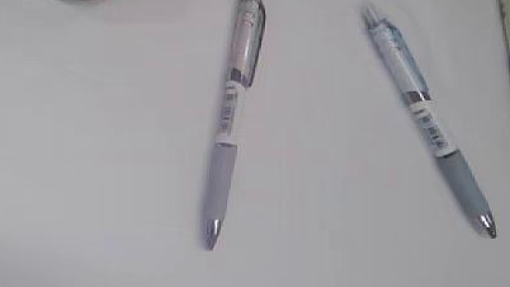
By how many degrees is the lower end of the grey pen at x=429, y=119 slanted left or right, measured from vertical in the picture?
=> 27° right
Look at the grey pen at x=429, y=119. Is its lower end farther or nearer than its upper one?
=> farther
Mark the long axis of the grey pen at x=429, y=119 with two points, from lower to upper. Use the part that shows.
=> x=490, y=239 and x=370, y=4
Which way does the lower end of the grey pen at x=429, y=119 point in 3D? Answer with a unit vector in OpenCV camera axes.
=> [0.46, 0.88, 0.09]
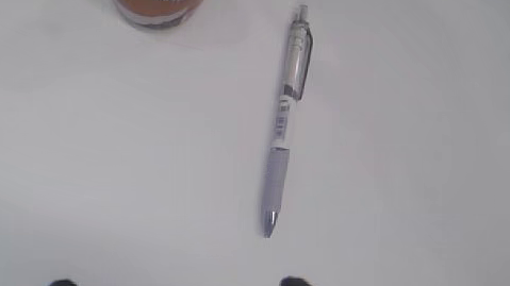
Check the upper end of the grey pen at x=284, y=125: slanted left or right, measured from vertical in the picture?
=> right
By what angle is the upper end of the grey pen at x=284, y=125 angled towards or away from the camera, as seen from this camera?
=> 16° away
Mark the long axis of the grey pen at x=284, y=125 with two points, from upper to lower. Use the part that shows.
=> x=306, y=6 and x=263, y=236
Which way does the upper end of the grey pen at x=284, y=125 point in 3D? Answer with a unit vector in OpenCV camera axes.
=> [0.17, -0.96, 0.23]
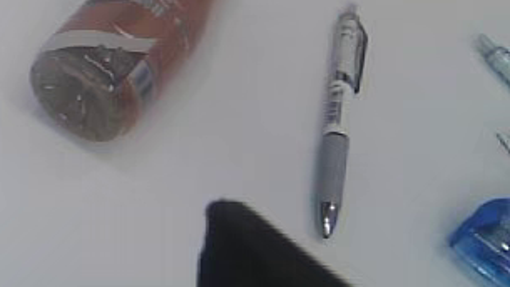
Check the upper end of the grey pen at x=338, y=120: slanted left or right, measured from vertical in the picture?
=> right
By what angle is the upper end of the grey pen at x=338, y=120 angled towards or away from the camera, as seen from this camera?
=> 39° away
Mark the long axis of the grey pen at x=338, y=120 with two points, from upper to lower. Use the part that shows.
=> x=355, y=6 and x=321, y=236
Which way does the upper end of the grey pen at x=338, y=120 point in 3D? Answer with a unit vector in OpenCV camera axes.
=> [0.18, -0.79, 0.59]
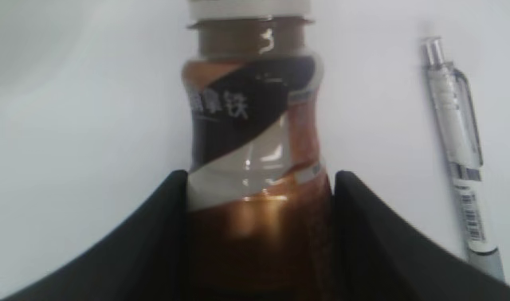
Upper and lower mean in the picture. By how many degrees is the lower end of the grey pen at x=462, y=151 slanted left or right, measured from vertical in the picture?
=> 12° right
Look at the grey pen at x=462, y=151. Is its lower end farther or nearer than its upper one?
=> farther
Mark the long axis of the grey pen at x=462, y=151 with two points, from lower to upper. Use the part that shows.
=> x=489, y=280 and x=437, y=35
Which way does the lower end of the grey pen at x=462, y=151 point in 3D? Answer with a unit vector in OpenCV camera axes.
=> [0.25, 0.94, 0.22]
